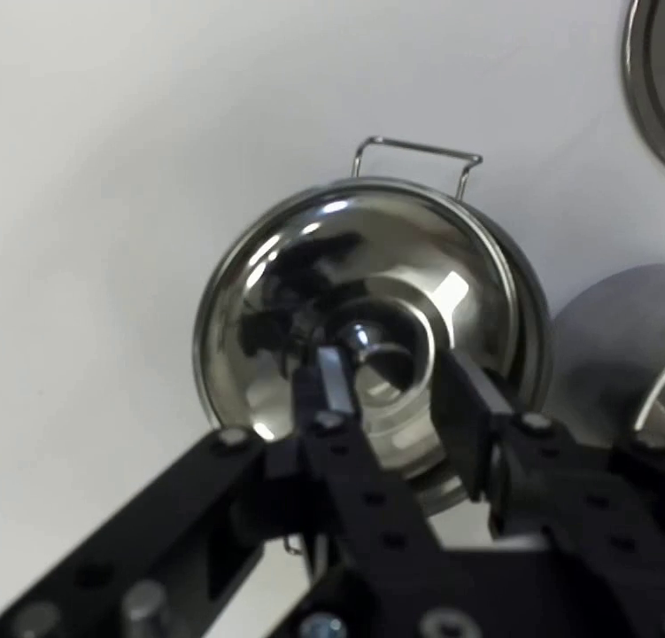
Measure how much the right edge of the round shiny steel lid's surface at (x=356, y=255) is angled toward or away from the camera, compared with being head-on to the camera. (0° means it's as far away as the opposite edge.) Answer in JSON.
{"direction": "away", "degrees": 4}
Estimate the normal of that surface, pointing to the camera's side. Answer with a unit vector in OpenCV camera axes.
x=0.04, y=0.14, z=-0.99
